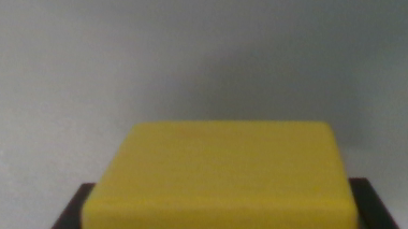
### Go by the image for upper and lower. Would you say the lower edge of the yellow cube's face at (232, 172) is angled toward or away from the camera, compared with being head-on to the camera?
toward the camera

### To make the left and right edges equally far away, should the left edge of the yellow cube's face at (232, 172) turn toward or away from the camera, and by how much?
turn it toward the camera by 3 deg

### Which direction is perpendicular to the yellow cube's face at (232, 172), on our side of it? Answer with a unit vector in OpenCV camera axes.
(-0.04, -0.93, -0.37)

